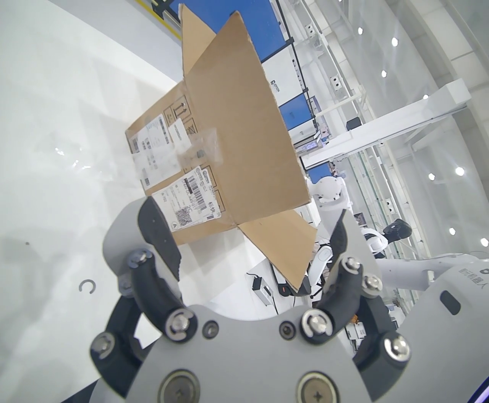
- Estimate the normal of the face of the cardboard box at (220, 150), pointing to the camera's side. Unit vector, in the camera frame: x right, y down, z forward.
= x=-0.45, y=0.14, z=-0.88
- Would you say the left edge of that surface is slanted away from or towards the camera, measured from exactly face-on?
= away
